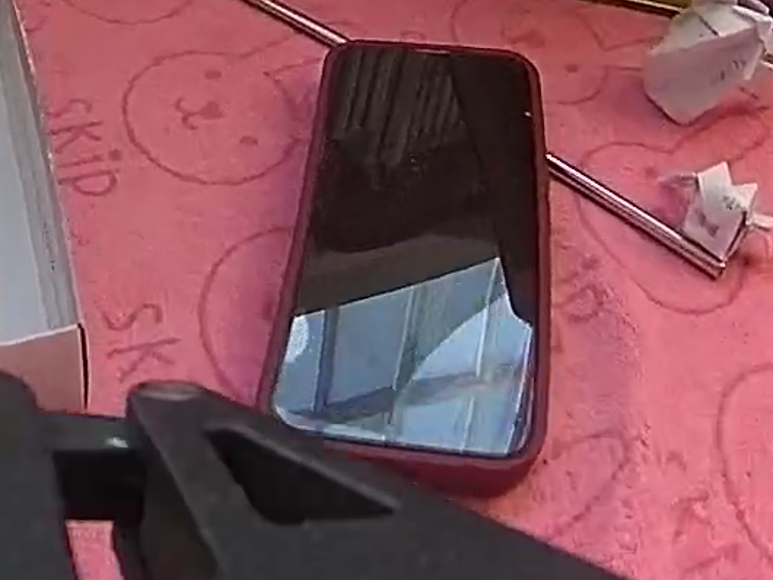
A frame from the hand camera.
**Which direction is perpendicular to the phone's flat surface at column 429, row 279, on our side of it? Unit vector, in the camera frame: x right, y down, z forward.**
(0.11, -0.65, -0.75)

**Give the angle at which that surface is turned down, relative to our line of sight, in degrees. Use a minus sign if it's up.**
-41

